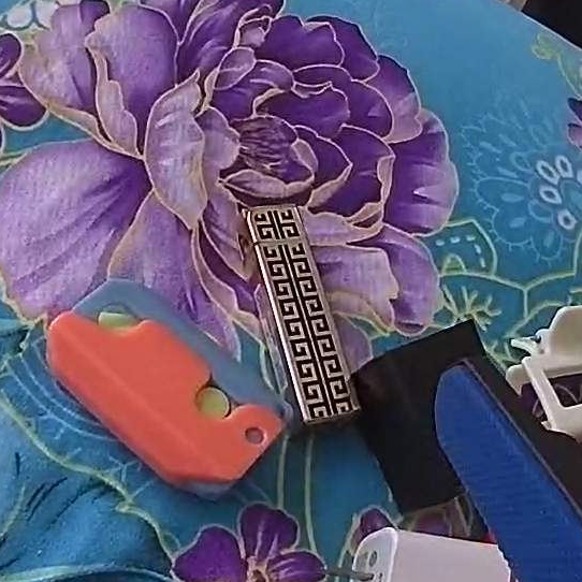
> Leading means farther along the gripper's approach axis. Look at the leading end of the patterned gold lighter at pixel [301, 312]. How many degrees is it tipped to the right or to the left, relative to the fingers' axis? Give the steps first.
Ends: upper [270, 199]; lower [330, 426]
Axis, lower to upper (right, down, forward): (-0.24, -0.88, 0.41)
Fingers: (-0.20, -0.44, 0.87)
Result: Left by 9 degrees.
